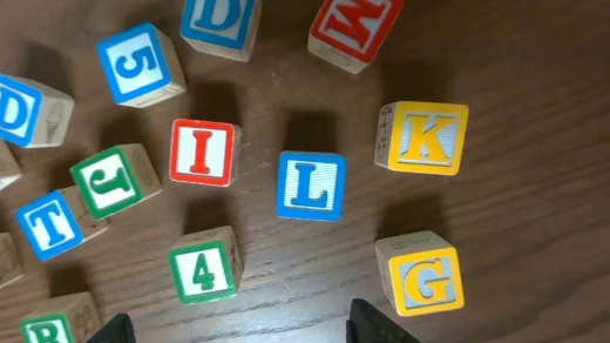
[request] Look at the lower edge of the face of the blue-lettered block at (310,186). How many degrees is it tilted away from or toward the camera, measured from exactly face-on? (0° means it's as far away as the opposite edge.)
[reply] Away by 7°.
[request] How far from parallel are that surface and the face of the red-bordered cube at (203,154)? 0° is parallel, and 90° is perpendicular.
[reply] 0°.
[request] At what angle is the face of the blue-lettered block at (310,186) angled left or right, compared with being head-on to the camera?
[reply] Right by 3°.
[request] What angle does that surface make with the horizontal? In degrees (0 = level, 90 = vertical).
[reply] 0°.
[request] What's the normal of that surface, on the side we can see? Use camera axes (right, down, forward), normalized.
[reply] (0.04, 0.09, -1.00)
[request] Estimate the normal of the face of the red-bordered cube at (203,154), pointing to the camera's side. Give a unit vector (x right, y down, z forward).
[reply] (0.04, 0.10, -0.99)
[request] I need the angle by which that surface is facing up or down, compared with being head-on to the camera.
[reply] Down by 3°.
